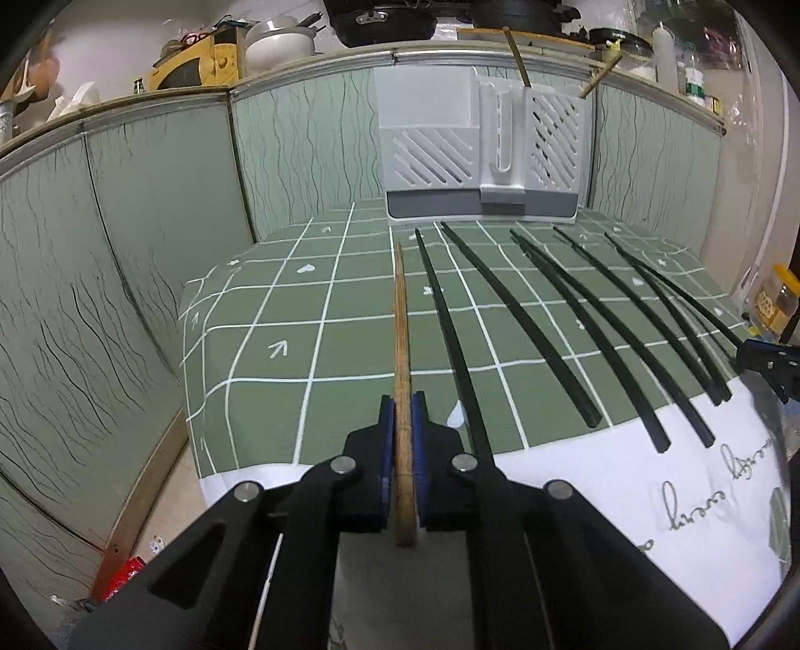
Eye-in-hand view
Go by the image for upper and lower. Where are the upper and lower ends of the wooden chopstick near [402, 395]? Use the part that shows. [399, 242] and [405, 546]
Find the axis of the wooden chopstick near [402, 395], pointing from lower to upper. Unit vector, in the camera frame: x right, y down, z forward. x=-0.01, y=-0.58, z=0.81
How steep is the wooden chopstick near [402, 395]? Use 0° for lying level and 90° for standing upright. 3 degrees
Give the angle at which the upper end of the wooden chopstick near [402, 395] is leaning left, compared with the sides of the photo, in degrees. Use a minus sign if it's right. 1
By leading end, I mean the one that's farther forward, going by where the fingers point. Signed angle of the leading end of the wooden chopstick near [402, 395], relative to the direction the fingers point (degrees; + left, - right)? 0
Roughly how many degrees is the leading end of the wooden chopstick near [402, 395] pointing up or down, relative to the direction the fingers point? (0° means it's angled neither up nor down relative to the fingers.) 21 degrees up
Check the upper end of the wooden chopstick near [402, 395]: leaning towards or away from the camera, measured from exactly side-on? away from the camera
